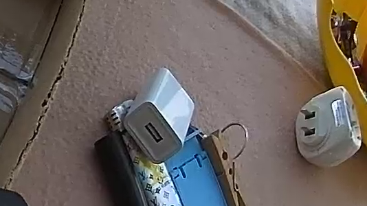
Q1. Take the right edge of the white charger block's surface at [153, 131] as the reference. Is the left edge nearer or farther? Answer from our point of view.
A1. Farther

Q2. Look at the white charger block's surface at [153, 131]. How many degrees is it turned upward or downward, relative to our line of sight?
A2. 29° down

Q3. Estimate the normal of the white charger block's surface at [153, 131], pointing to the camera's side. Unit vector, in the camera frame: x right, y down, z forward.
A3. x=-0.14, y=0.42, z=-0.89

